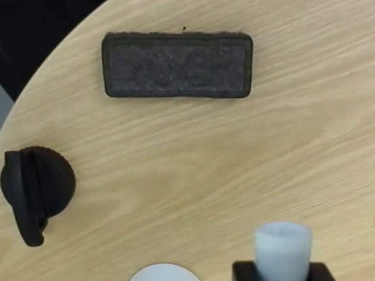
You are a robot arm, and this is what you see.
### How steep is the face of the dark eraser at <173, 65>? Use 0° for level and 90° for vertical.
4 degrees.

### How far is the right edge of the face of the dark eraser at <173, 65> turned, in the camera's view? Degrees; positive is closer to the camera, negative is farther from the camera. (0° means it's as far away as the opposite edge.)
4

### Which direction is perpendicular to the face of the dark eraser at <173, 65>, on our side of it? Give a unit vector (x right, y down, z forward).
[-0.05, 0.23, -0.97]

